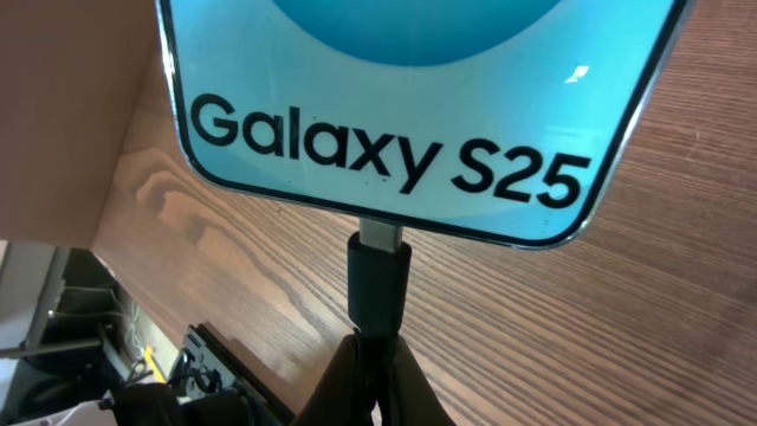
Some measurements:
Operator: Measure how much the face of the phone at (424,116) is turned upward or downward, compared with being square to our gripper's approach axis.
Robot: 1° down
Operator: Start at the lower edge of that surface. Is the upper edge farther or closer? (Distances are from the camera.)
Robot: closer
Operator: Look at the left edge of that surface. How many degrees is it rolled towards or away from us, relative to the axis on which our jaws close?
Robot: 12° away
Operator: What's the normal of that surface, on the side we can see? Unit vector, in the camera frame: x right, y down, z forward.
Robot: [-0.20, 0.43, -0.88]
